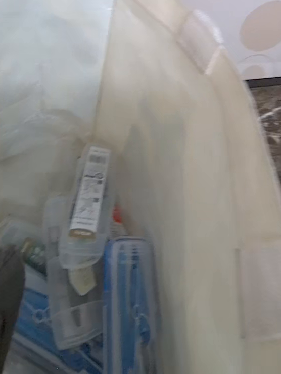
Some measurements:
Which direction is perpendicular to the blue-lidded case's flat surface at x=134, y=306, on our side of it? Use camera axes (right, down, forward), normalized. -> (0.22, -0.26, -0.94)
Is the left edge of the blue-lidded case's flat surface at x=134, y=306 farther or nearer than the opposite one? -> nearer
